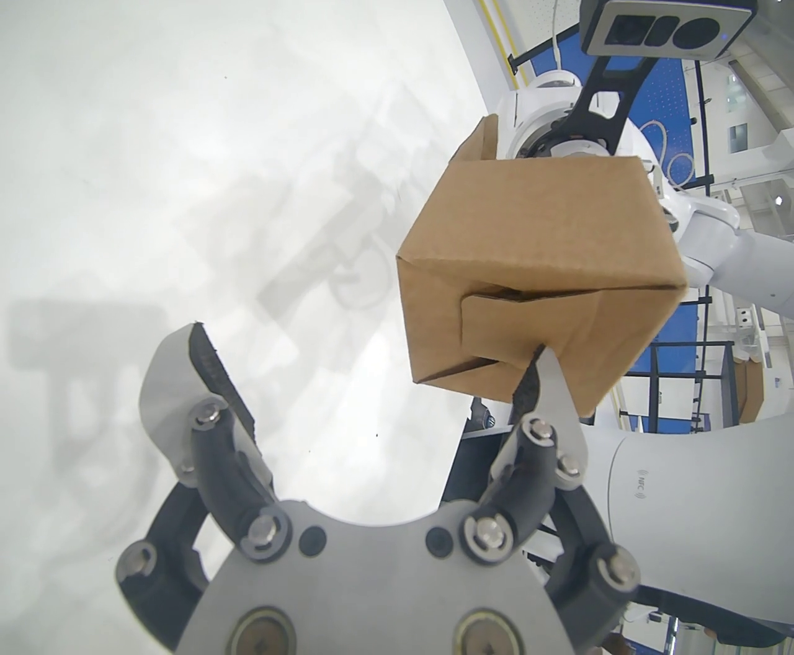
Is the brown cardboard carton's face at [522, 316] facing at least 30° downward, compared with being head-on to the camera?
yes
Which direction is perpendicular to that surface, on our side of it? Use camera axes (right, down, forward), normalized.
x=-0.30, y=0.75, z=-0.58
